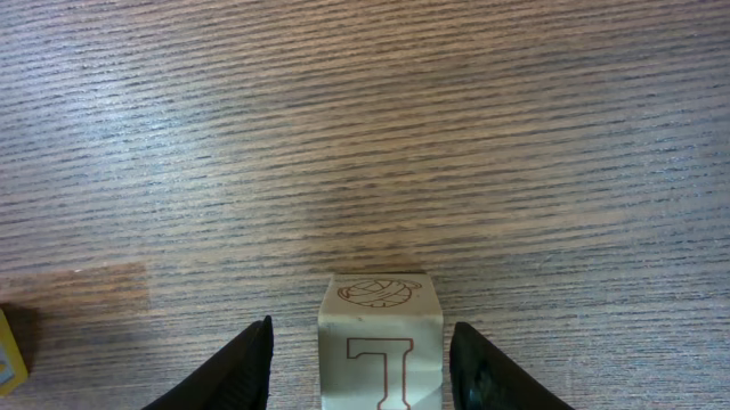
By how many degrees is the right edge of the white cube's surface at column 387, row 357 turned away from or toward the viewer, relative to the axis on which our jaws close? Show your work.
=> Normal (right, down, forward): (-0.02, 0.07, -1.00)
Line between the fingertips: (1.00, 0.01, 0.00)
Result: Toward by 2 deg.
